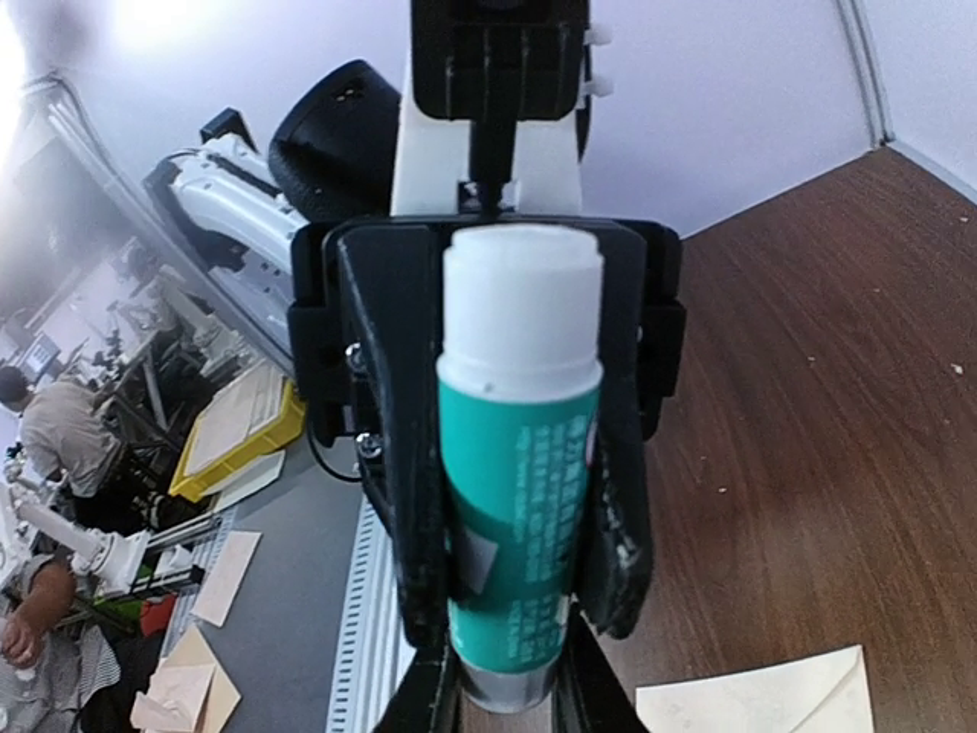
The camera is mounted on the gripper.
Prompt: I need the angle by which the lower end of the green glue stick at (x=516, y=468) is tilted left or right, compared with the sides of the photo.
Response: 2° left

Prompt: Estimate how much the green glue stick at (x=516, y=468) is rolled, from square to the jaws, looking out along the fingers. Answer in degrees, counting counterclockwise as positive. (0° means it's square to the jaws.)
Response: -2

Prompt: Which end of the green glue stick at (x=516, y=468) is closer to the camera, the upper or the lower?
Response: The upper end

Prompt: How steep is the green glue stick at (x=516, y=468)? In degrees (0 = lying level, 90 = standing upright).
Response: 52°

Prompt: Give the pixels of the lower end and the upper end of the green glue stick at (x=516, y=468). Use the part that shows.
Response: (x=504, y=712) and (x=524, y=224)

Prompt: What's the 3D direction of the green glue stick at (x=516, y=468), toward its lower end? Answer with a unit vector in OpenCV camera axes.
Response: [-0.01, 0.94, 0.33]

